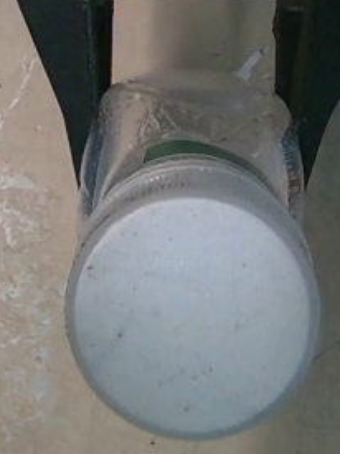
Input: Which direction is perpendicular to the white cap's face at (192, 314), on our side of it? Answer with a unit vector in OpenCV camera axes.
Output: (-0.02, 0.28, -0.96)
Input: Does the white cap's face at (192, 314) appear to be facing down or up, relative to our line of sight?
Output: Down.
